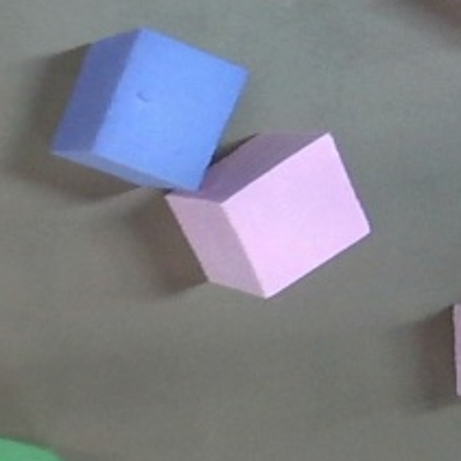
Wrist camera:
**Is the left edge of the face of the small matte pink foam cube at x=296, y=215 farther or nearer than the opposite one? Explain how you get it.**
Normal (right, down, forward): x=0.49, y=0.12, z=-0.87
Result: nearer

